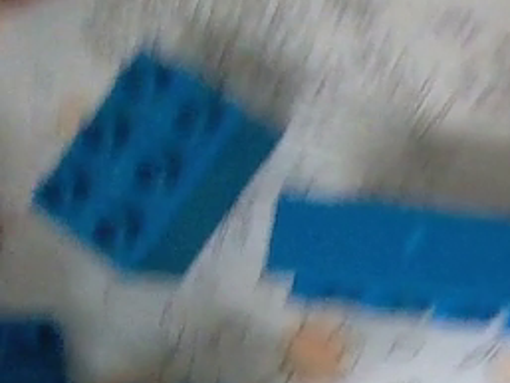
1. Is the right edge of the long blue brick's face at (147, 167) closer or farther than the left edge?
Closer
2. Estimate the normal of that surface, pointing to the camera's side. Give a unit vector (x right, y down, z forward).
[-0.48, -0.15, -0.86]
